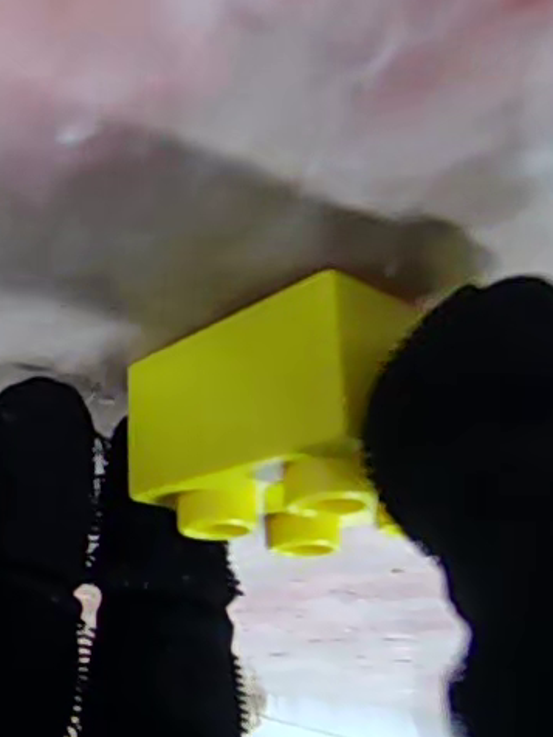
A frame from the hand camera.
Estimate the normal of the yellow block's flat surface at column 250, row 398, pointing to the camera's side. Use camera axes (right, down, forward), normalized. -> [-0.56, -0.24, -0.79]
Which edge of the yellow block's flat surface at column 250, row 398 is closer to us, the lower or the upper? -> the lower edge
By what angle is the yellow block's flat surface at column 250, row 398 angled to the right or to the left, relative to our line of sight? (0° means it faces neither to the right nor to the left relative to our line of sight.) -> 37 degrees to the left
